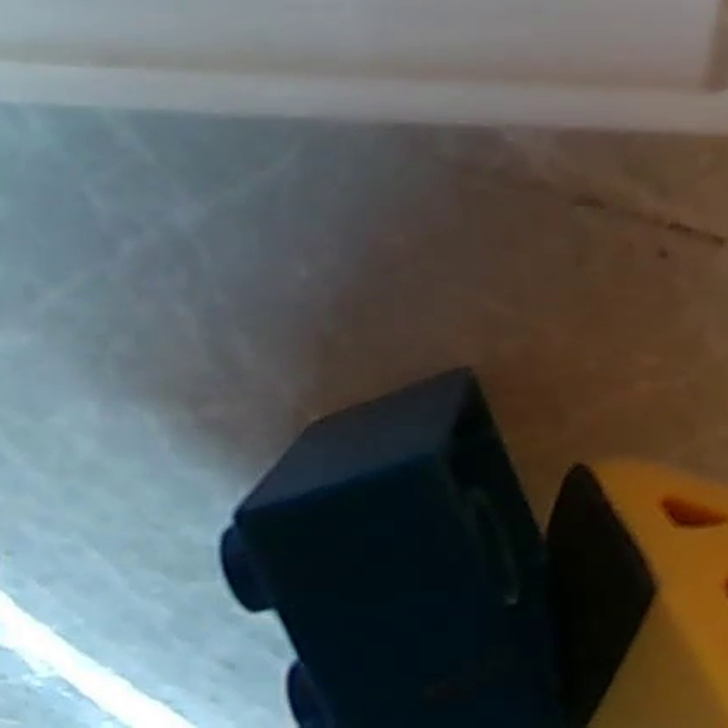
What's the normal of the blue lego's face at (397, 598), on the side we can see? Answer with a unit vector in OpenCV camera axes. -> x=-0.09, y=0.28, z=-0.96
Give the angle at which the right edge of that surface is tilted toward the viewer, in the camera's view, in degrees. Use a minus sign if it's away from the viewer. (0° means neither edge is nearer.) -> 4
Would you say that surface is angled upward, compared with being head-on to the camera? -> No.
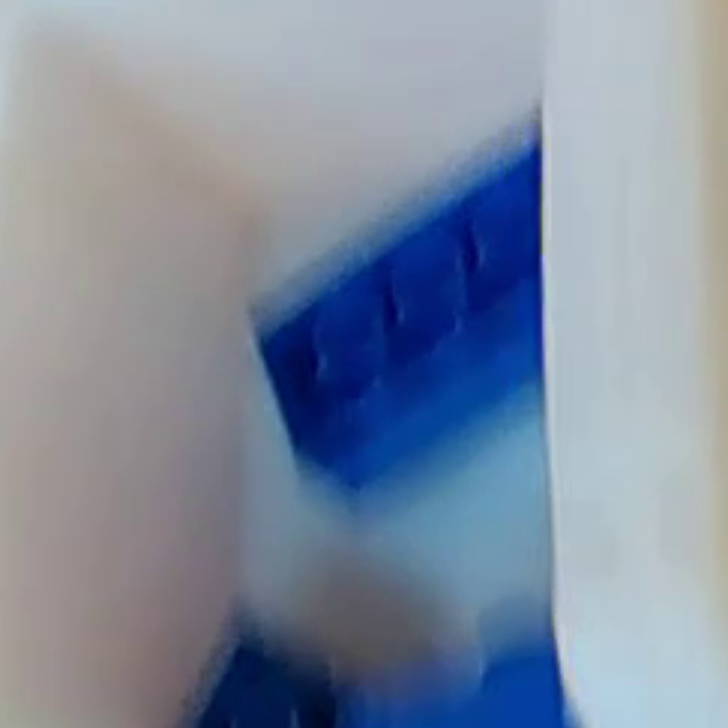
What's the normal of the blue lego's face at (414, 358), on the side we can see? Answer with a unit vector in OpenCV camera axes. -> x=-0.54, y=-0.34, z=-0.77
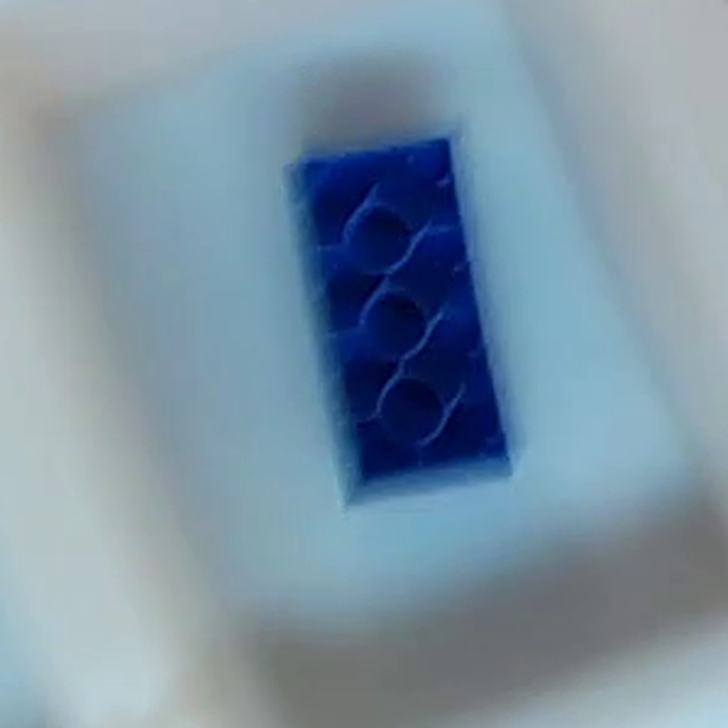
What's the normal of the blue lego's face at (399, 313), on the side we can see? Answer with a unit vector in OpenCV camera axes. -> x=-0.13, y=0.02, z=-0.99
